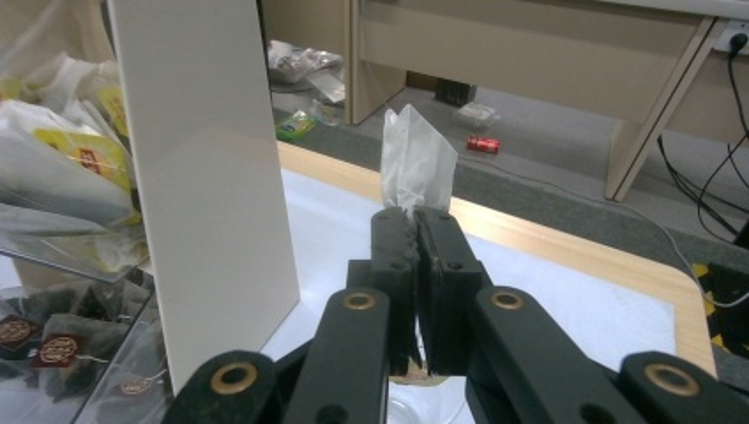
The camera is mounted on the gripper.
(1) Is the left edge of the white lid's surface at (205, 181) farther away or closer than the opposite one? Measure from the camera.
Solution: Closer.
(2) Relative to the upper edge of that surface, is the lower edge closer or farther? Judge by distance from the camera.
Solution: Farther.
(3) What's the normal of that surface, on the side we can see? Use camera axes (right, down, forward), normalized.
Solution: (0.90, 0.30, -0.32)
